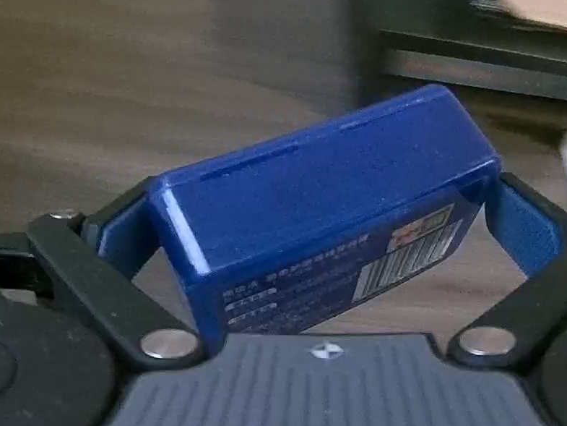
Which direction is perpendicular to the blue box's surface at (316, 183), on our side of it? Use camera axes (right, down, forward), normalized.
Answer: (0.05, -0.50, -0.87)
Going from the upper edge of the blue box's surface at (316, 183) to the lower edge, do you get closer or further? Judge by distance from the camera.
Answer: closer
